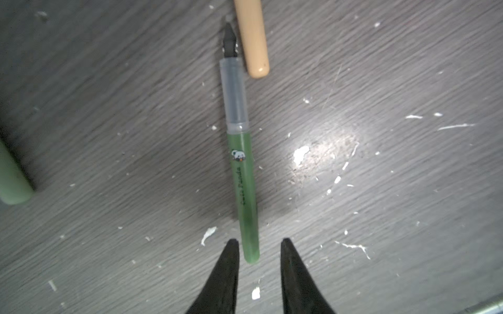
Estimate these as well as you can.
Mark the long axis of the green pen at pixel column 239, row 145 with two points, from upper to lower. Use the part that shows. column 226, row 22 and column 252, row 263
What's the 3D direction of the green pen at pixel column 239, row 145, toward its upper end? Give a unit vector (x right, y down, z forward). (-0.10, -0.95, -0.29)
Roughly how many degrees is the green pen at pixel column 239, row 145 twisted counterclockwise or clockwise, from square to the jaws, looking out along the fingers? counterclockwise by 5 degrees
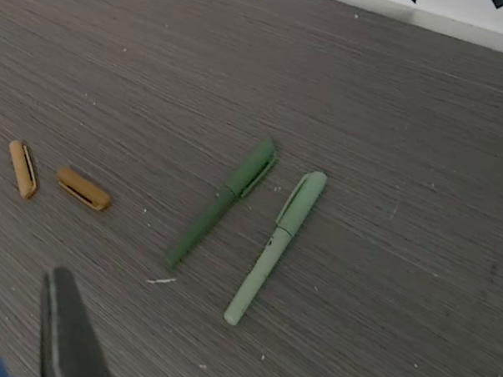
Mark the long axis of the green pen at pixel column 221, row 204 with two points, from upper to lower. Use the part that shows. column 275, row 144 and column 166, row 265
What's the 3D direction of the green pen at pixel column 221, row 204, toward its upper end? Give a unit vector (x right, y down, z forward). (0.65, -0.69, 0.33)
